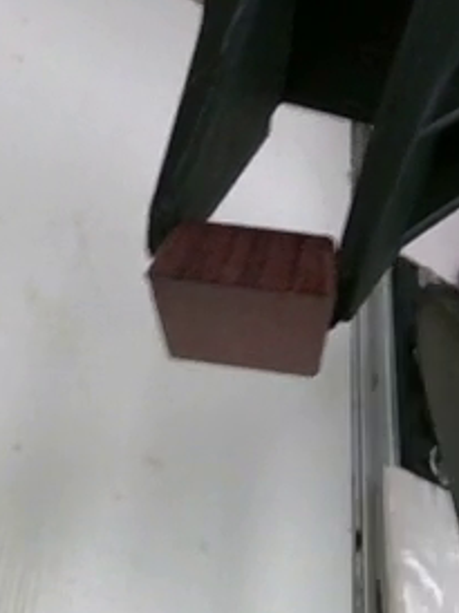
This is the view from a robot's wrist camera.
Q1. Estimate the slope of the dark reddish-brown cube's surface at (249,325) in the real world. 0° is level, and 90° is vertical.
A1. 83°

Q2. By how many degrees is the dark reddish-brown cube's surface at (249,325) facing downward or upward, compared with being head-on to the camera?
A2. Down by 64°

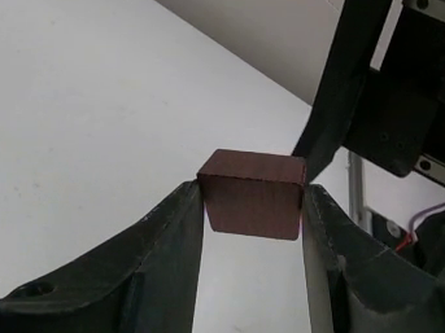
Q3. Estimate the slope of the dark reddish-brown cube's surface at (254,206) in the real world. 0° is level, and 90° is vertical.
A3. 85°

